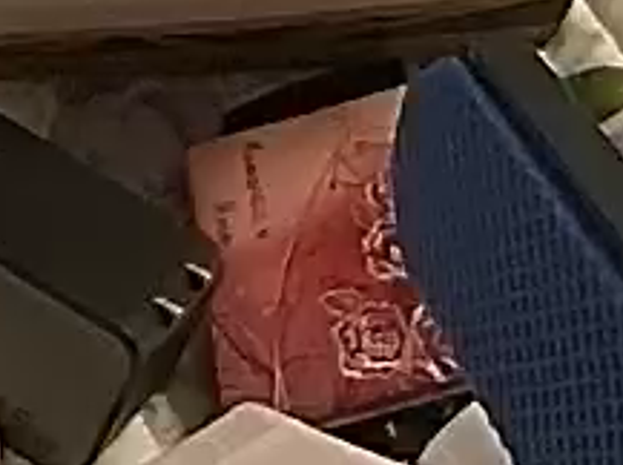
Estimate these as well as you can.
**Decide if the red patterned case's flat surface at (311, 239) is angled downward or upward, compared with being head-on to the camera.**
Upward.

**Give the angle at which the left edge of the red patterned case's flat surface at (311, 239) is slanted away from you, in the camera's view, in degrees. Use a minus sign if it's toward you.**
10

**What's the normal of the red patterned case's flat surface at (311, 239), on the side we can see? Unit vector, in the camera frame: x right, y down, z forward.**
x=-0.15, y=-0.50, z=-0.85

